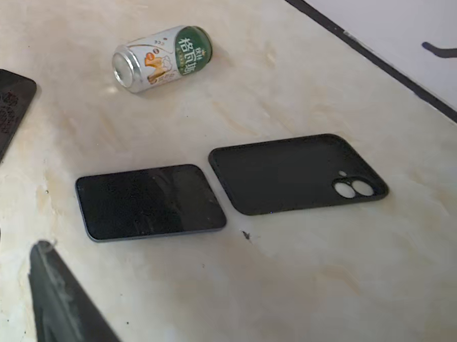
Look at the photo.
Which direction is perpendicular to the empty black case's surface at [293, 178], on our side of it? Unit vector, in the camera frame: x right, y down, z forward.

(0.37, -0.46, -0.81)

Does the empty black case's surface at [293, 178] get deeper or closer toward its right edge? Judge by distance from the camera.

deeper

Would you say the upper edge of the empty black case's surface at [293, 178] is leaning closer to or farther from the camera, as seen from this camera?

farther

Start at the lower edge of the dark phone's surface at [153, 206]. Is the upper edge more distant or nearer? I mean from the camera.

more distant

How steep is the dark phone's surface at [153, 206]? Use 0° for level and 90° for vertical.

2 degrees

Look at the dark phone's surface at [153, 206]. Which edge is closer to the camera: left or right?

left

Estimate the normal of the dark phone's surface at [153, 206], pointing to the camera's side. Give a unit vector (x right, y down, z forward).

(0.33, -0.48, -0.81)

